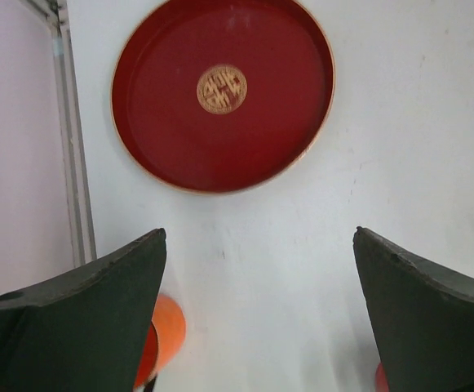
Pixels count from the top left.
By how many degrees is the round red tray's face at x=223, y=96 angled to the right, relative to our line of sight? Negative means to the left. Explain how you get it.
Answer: Normal (right, down, forward): [-0.21, -0.16, -0.96]
Result: -16
